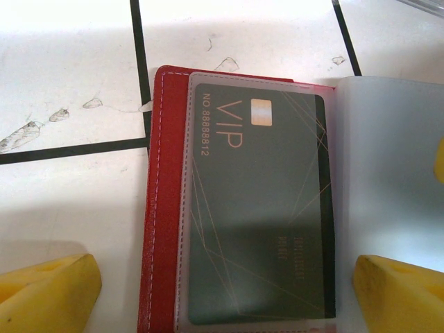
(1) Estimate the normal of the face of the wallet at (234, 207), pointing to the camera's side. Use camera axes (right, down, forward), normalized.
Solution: (0.14, -0.24, -0.96)
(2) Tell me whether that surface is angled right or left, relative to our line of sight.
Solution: right
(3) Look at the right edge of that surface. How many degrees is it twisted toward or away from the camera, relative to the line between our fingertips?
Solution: away from the camera by 8 degrees
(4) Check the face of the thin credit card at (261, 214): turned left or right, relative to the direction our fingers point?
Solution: right
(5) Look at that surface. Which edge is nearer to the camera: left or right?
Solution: the left edge
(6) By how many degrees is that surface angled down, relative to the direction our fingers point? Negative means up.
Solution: -40
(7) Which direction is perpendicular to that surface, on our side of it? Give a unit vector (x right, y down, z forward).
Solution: (0.15, -0.24, -0.96)
